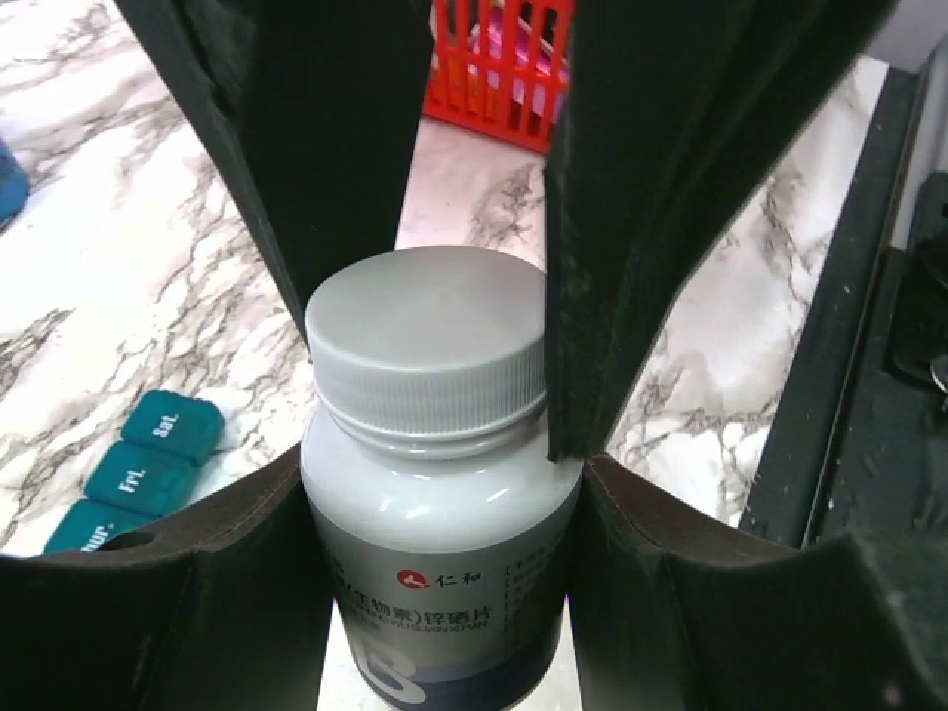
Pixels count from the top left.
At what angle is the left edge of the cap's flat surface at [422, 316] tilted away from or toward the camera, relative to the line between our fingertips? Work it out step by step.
Normal (right, down, forward): (-0.02, -0.80, -0.60)
Line between the fingertips: (1.00, 0.00, -0.01)
Result: 1 deg away from the camera.

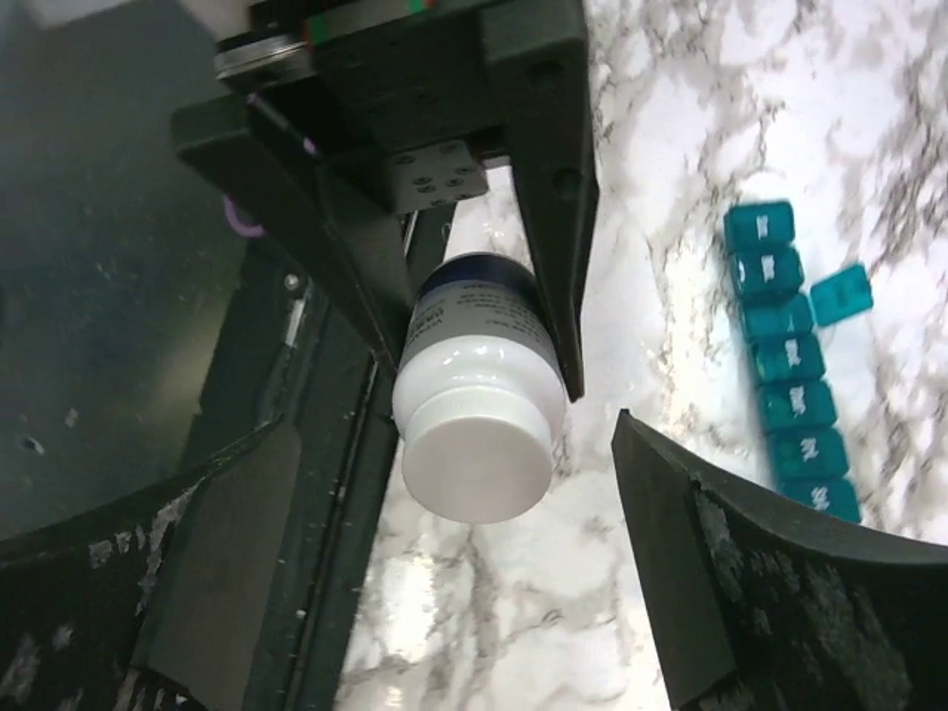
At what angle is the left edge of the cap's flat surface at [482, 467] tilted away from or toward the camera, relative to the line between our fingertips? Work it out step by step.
Normal (right, down, forward): (-0.04, 0.47, -0.88)
Line between the fingertips: (1.00, -0.01, -0.01)
Result: 2 deg away from the camera.

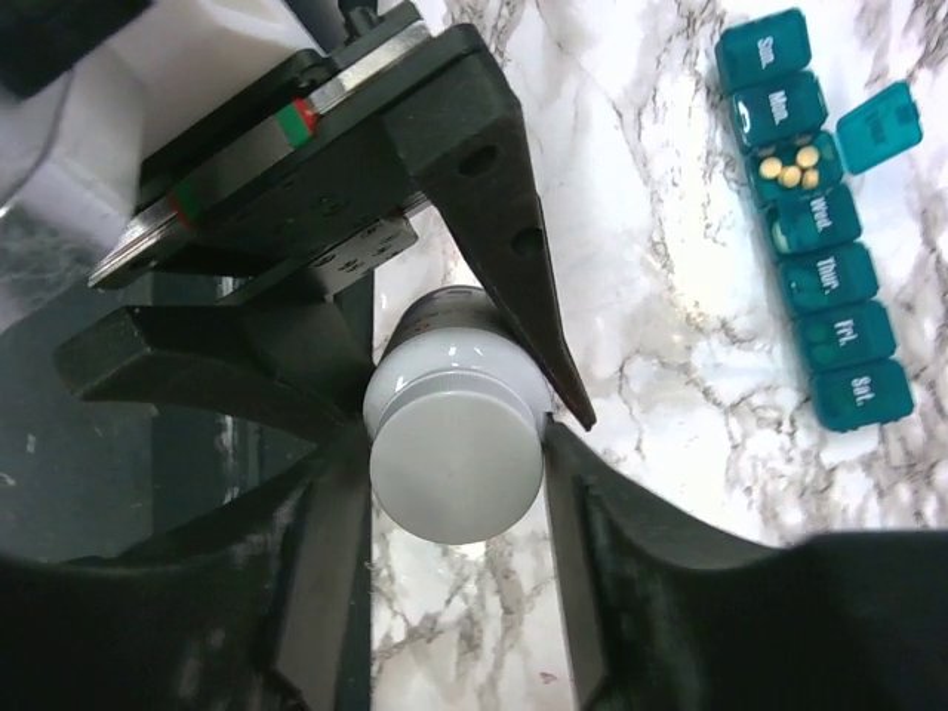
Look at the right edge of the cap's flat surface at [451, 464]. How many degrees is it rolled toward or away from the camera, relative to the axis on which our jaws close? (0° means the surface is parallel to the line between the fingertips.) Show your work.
Normal (right, down, forward): (-0.03, 0.28, -0.96)
Line between the fingertips: (1.00, -0.01, -0.01)
Result: 1 deg toward the camera.

